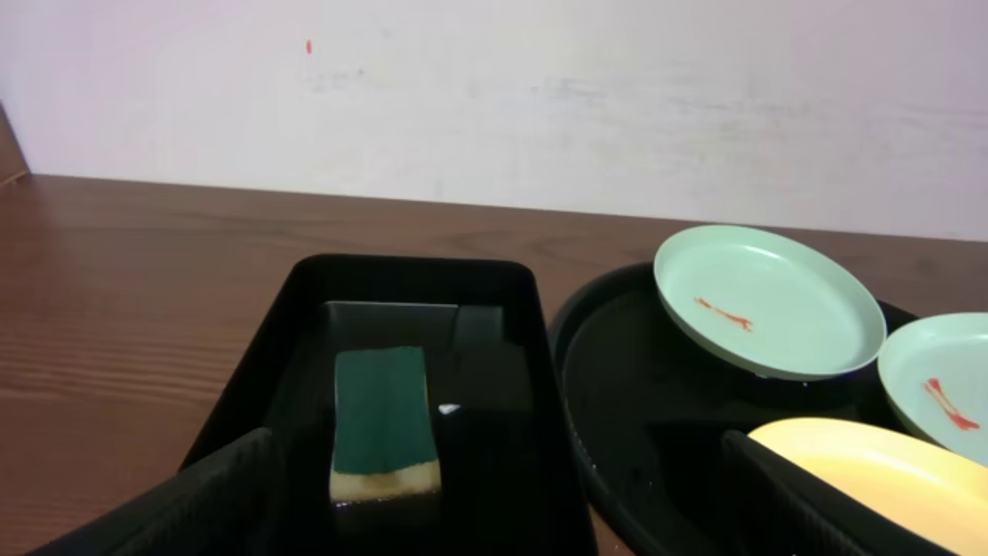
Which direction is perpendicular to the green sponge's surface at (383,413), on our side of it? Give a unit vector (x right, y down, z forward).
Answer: x=0.08, y=-0.82, z=-0.56
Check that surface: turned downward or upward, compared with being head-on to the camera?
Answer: upward
